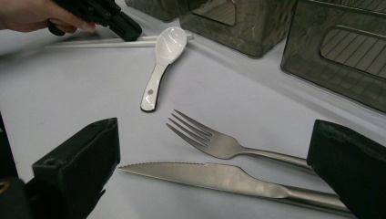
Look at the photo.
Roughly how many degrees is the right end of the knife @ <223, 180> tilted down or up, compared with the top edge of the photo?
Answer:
down by 11°
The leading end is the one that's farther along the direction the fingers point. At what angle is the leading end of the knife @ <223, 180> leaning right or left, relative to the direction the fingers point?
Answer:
left by 73°
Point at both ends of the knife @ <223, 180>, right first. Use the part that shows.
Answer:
<351, 204> and <120, 161>
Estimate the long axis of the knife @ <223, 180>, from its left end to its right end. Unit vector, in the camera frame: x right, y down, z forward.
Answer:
(0.96, 0.09, -0.27)
